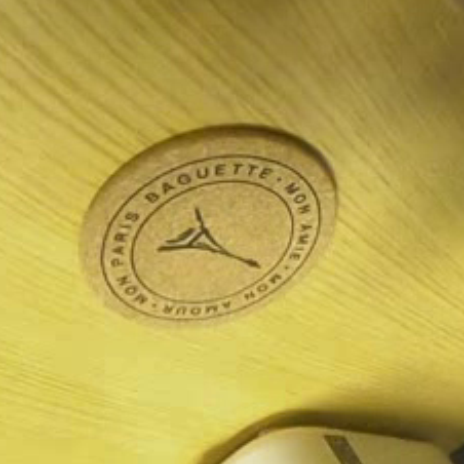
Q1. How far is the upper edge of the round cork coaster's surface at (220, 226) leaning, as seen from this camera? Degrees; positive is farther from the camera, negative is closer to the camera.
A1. -47

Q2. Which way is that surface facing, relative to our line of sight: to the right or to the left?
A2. right

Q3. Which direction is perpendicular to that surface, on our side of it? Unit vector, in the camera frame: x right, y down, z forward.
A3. [0.28, 0.72, -0.64]

